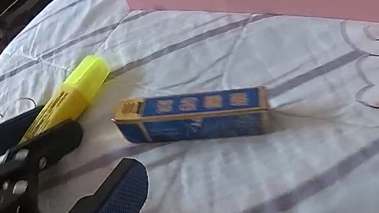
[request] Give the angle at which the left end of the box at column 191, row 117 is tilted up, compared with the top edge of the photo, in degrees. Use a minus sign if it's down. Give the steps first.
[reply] Ends: left column 113, row 122; right column 269, row 111
Result: -4
